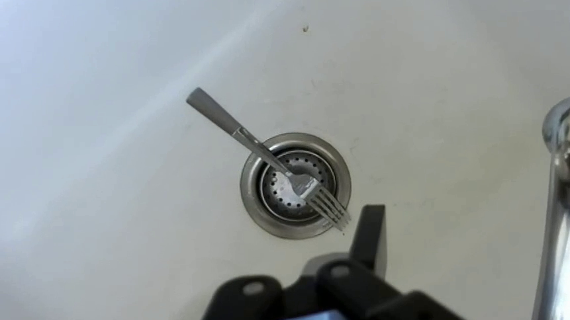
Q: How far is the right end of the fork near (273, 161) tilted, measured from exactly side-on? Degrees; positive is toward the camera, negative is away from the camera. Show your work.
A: Ends: right (348, 223); left (190, 93)
Axis, left to right (right, down, forward): (0.75, 0.65, -0.06)
Result: 5
